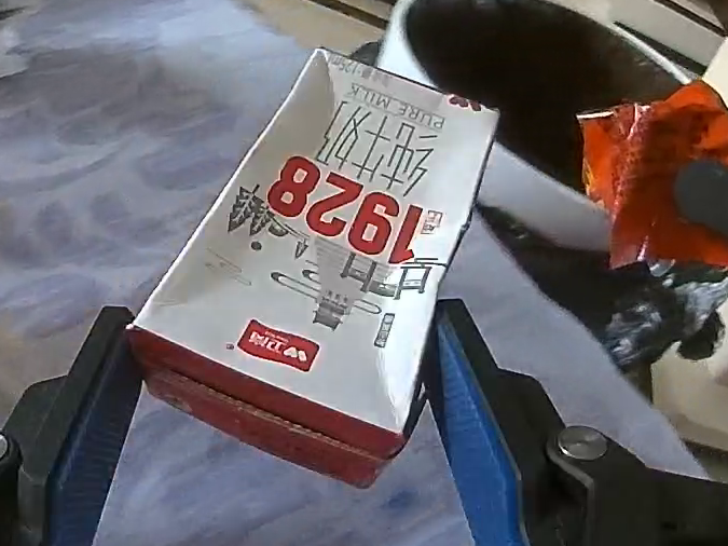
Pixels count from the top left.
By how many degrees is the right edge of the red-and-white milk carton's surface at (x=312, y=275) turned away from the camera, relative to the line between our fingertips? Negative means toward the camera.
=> 6
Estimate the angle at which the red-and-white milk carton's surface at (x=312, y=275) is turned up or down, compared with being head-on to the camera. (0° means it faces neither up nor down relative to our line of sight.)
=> Up by 32 degrees.
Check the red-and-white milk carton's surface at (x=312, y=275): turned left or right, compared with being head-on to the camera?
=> Right.
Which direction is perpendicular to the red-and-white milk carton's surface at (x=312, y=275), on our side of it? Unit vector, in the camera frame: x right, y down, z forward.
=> x=0.20, y=-0.54, z=-0.82
